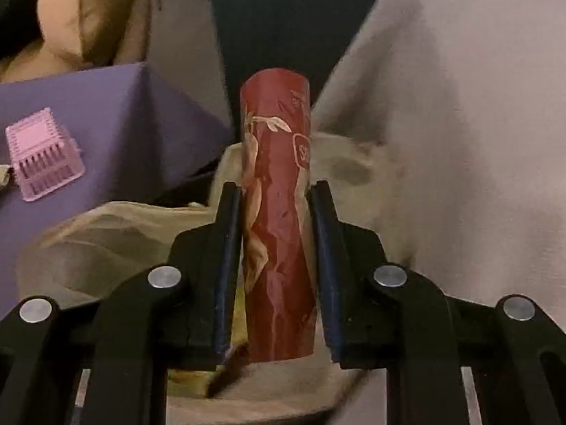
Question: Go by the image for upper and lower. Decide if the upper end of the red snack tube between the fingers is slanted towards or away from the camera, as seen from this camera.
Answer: Away

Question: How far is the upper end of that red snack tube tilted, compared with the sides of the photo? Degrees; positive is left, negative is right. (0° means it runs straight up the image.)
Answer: 1

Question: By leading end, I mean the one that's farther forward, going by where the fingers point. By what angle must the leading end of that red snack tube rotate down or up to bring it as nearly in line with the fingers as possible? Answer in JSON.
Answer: {"turn": "down", "degrees": 44}

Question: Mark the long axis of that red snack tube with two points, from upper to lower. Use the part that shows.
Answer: <275, 69> and <280, 361>

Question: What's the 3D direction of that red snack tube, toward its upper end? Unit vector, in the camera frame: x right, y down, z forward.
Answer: x=-0.02, y=-0.97, z=0.26

